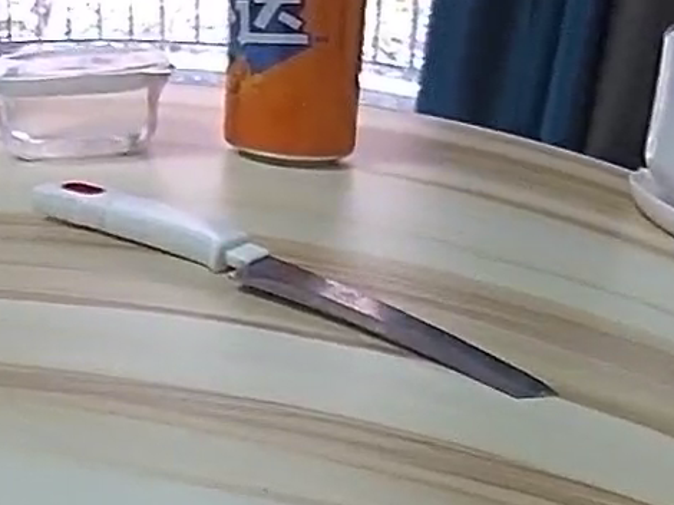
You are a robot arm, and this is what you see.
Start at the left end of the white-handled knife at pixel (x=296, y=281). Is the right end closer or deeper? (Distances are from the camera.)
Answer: Closer
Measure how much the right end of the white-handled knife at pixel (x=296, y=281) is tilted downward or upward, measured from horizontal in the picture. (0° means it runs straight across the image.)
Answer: Down by 23 deg
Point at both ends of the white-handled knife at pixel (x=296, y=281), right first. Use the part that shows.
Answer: (x=545, y=406) and (x=34, y=189)
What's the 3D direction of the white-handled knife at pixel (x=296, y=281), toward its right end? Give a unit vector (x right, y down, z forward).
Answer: x=0.84, y=0.36, z=-0.40
